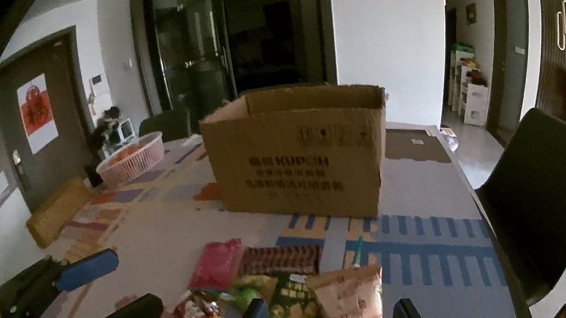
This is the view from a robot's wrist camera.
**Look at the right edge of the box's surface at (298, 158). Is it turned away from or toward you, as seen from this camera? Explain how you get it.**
Normal (right, down, forward): [-0.33, 0.48, -0.81]
Result: toward

